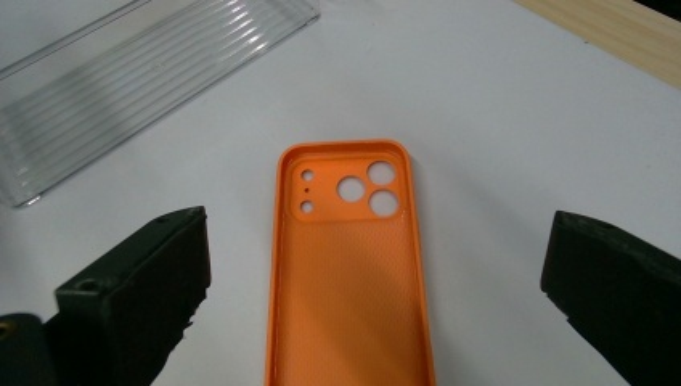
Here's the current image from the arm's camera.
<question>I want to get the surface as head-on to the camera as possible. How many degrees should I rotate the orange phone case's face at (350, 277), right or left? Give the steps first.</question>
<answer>Normal (right, down, forward): [-0.09, -0.44, -0.89]
Result: turn it right by 4°</answer>
